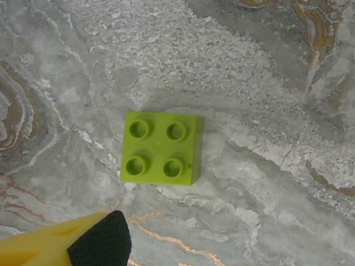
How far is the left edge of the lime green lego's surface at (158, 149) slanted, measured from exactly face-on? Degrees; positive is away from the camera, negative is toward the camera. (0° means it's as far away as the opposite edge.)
17
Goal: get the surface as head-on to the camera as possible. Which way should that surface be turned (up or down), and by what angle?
Turn it up by 4 deg
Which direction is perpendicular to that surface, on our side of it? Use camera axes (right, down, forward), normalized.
[-0.25, 0.02, -0.97]
